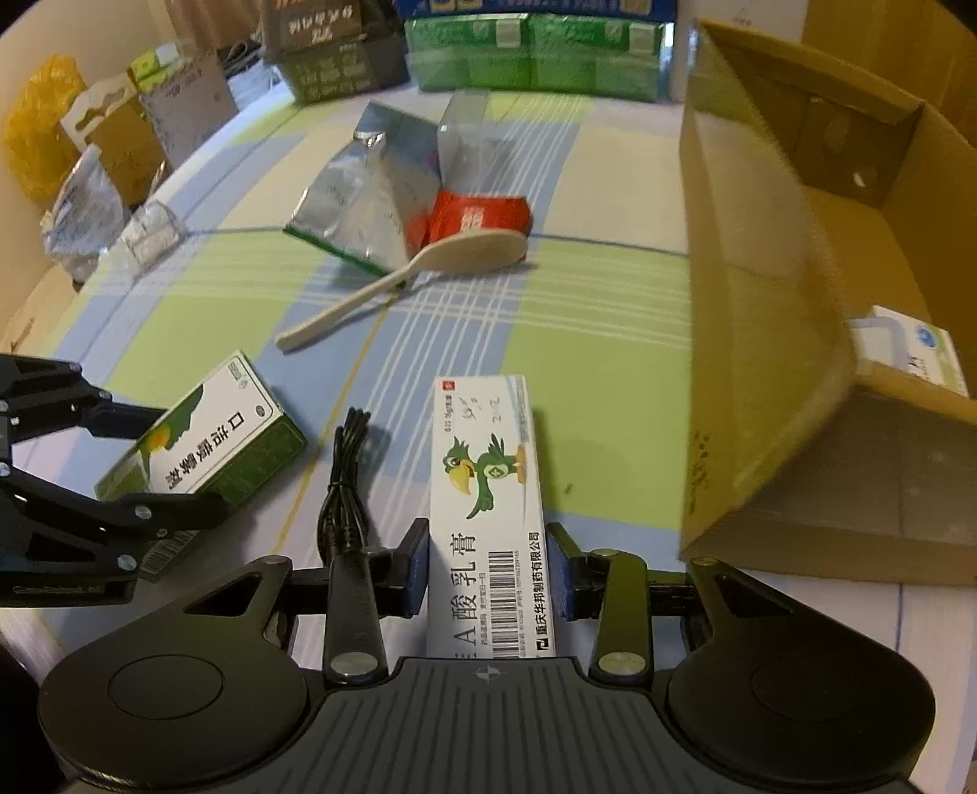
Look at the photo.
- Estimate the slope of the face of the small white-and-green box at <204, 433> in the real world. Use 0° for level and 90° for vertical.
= 3 deg
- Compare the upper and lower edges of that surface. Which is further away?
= Upper
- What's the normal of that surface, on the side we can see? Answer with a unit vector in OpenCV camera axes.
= [-0.05, -0.49, -0.87]
